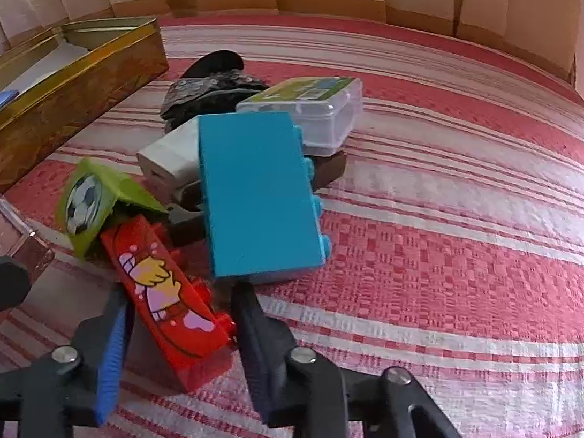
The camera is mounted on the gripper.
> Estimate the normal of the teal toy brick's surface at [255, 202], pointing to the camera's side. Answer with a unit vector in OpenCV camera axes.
x=0.24, y=-0.33, z=-0.91
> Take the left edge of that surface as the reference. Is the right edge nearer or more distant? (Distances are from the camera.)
more distant
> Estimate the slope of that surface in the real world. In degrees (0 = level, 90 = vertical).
23°
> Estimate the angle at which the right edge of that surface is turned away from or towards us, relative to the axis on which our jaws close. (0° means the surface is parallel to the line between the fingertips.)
4° towards us
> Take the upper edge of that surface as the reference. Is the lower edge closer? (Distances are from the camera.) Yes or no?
yes
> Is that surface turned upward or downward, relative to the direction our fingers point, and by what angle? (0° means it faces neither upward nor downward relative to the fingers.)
36° upward
